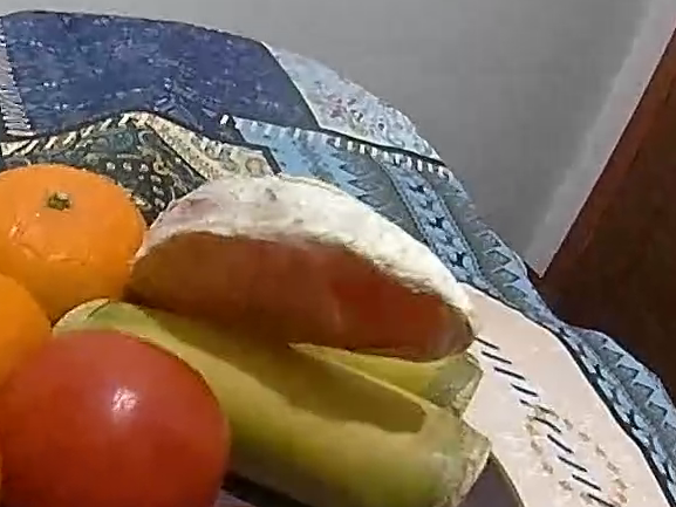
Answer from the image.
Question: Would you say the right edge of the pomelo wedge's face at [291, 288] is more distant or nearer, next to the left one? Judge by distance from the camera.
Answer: Nearer

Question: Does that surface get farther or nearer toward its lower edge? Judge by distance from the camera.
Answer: Farther

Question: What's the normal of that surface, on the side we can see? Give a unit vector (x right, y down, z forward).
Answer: (-0.46, 0.58, -0.67)

